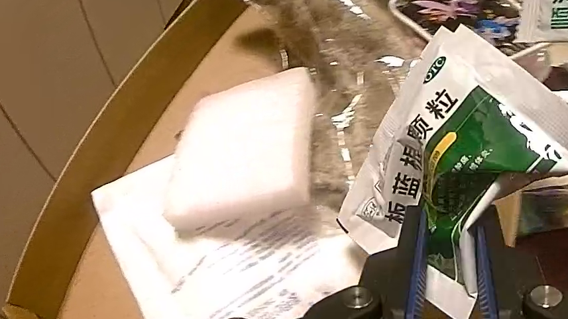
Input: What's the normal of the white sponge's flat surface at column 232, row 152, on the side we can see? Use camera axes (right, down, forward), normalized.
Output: (-0.34, -0.65, -0.68)
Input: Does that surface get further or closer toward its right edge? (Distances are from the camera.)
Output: closer
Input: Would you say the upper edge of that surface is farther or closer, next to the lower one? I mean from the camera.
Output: farther
